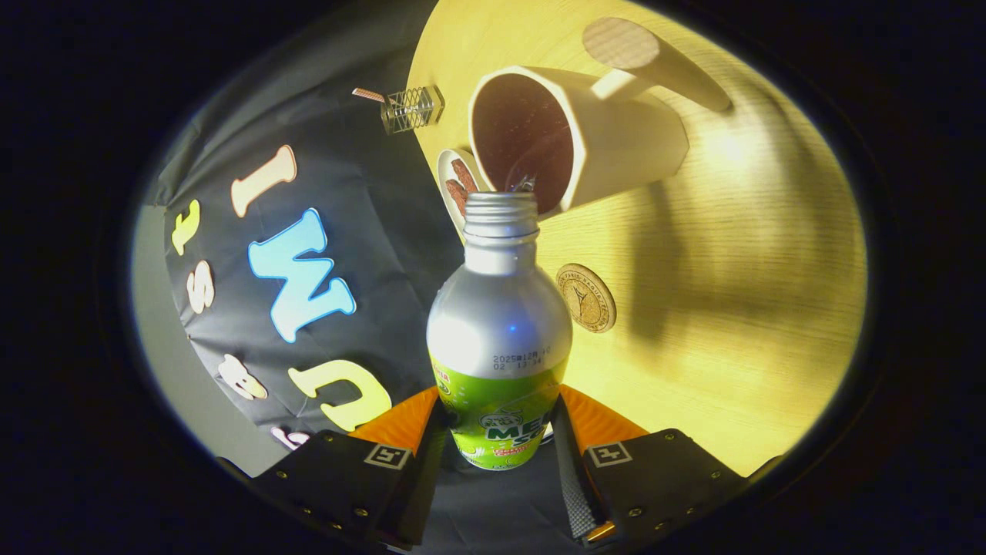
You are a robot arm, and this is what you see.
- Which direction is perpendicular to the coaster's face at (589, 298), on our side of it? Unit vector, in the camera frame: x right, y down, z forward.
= [-0.84, 0.46, -0.29]
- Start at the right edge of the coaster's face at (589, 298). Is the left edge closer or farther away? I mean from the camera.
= farther away
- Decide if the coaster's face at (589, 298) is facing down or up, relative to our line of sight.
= down
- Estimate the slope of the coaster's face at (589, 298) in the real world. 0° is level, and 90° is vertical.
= 3°
